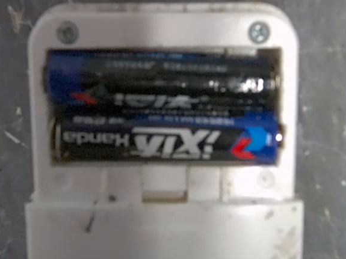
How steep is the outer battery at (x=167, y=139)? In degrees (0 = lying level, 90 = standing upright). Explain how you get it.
Ends: left (x=53, y=139); right (x=281, y=140)
Axis, right to left (right, down, forward): x=-1.00, y=0.00, z=0.03
Up: x=-0.28, y=0.23, z=-0.93
Result: 15 deg
